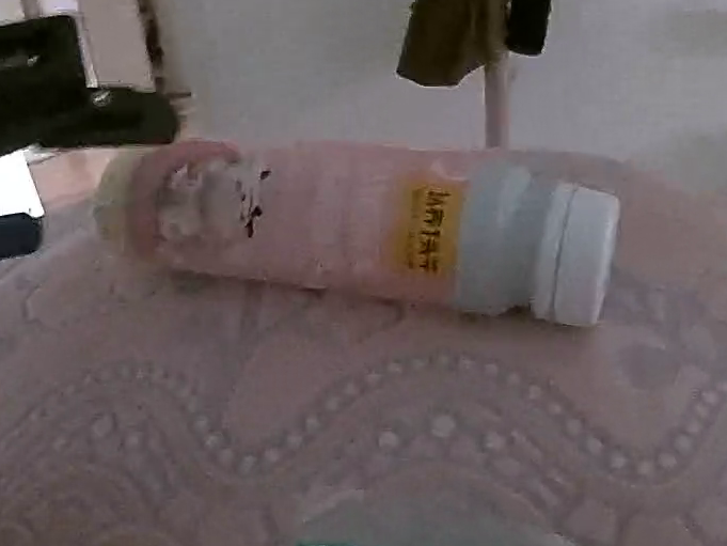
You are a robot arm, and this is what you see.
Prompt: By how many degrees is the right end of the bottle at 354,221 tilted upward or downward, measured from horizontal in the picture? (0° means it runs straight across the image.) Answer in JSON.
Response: {"direction": "down", "degrees": 6}

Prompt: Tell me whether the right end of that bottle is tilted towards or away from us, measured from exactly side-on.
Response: Towards

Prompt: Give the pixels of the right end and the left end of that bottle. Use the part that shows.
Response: 611,264 and 94,208

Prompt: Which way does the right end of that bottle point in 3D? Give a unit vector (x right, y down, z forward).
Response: x=0.94, y=0.14, z=-0.32

